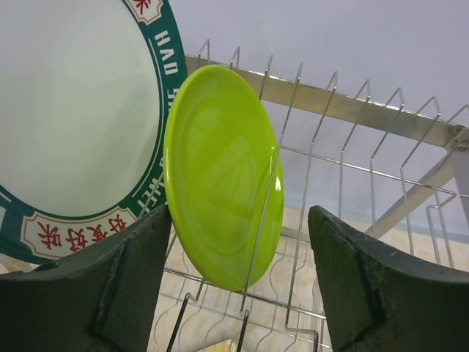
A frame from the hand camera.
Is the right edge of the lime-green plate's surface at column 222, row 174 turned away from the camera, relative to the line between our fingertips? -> Yes
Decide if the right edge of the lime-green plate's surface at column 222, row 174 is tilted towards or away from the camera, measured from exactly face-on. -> Away from the camera
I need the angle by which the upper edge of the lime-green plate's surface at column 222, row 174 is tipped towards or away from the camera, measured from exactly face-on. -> 7° away from the camera
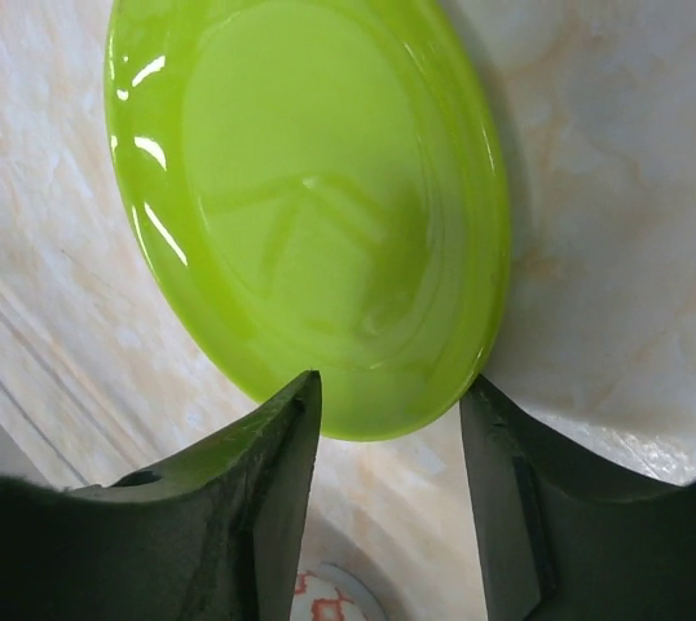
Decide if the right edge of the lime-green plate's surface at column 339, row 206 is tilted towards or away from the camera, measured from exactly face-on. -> Towards the camera
